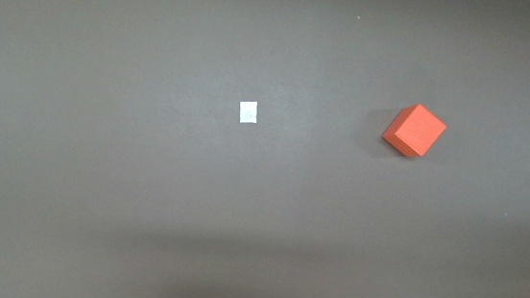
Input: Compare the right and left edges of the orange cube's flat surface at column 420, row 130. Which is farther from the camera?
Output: Right
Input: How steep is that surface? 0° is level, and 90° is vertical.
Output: 4°
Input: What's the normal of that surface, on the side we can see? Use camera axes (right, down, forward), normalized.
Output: (0.08, 0.05, -1.00)
